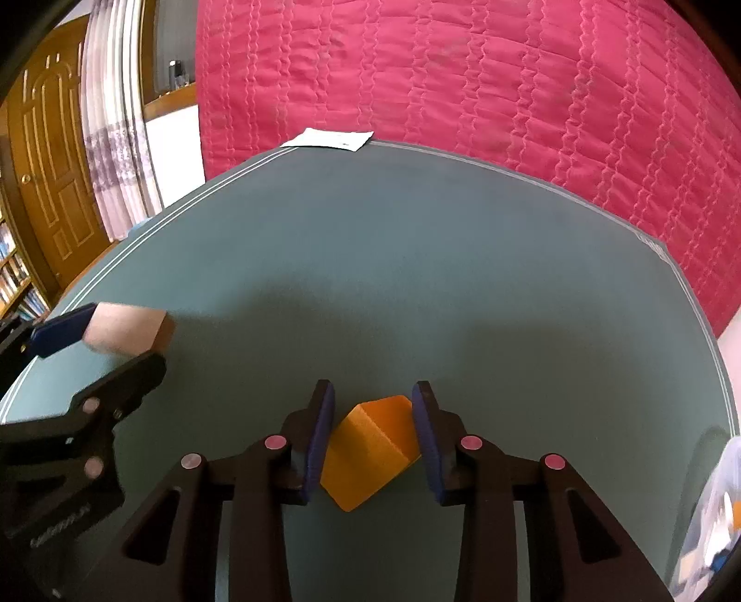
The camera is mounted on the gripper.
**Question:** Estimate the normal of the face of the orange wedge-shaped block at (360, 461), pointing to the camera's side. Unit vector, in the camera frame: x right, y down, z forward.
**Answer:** (-0.49, -0.16, -0.86)

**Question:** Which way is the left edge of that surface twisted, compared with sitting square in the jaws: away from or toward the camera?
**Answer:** away

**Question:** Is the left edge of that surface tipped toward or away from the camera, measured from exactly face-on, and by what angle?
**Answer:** 33° away

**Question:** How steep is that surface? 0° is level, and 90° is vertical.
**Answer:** 46°

